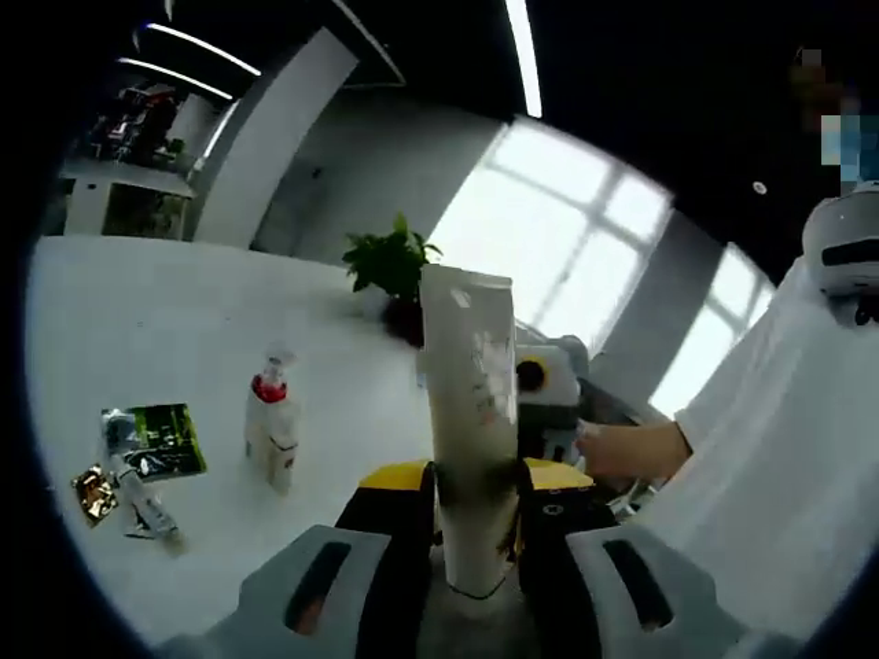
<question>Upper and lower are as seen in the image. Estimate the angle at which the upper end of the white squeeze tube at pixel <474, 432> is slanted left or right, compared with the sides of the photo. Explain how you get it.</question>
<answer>Ends: upper <468, 263>; lower <479, 598>
Result: Left by 2 degrees.</answer>
